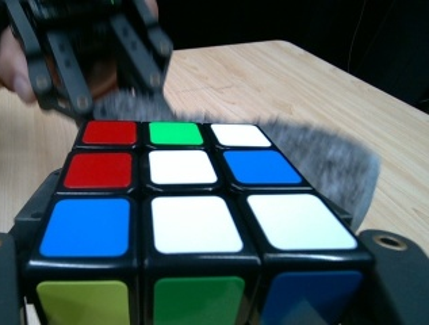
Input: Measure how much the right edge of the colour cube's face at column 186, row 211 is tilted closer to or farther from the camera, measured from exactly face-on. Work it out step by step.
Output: Normal (right, down, forward): (0.12, -0.80, -0.58)
Result: 6° farther from the camera
